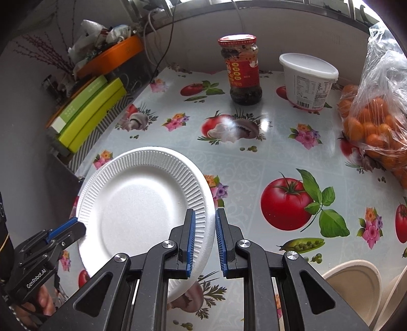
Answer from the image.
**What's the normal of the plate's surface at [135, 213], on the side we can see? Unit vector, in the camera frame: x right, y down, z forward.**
[-0.21, -0.49, -0.84]

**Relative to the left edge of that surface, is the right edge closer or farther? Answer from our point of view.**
closer

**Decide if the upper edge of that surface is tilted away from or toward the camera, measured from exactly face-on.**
away

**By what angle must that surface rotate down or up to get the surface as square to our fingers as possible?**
turn it down by 42°

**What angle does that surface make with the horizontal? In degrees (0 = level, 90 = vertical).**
6°

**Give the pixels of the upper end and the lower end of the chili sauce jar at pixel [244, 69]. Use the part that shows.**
[237, 34] and [248, 105]

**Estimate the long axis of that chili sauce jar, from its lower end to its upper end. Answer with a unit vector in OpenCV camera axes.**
[-0.26, -0.57, -0.78]

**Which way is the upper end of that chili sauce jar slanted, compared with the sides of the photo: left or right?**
left

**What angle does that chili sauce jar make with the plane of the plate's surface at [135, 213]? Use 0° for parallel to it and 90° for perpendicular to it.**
84°

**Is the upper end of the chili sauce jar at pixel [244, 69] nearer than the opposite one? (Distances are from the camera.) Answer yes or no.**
yes

